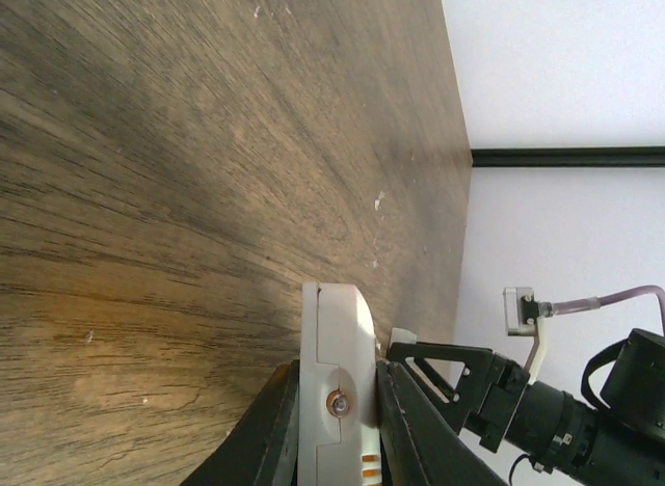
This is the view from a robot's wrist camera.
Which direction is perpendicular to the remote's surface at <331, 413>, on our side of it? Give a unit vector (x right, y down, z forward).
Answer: x=0.07, y=-0.38, z=-0.92
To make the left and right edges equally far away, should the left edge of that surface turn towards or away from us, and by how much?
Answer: Turn it 4° away from us.
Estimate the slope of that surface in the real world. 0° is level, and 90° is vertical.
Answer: 65°.
